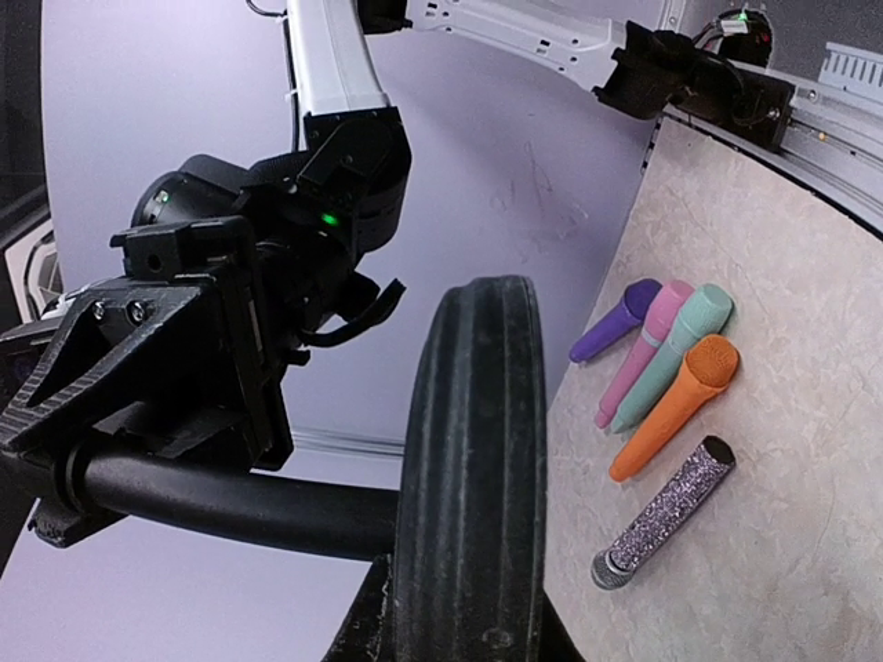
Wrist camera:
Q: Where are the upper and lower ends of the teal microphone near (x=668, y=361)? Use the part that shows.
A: (x=719, y=287) and (x=614, y=433)
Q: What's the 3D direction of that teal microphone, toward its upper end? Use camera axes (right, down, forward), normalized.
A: (0.11, -0.64, -0.76)
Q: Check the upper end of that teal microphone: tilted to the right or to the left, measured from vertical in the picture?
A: right
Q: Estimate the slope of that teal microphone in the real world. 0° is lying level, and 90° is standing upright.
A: 5 deg
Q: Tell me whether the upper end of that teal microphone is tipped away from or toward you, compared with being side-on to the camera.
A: toward
